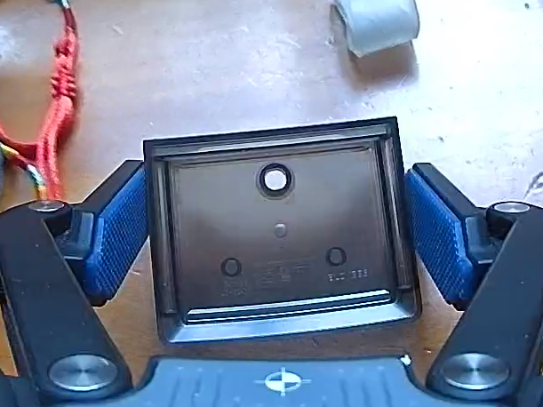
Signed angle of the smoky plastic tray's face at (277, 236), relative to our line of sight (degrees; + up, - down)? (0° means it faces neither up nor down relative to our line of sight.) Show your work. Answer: Normal (right, down, forward): [-0.02, -0.11, -0.99]
Result: 3
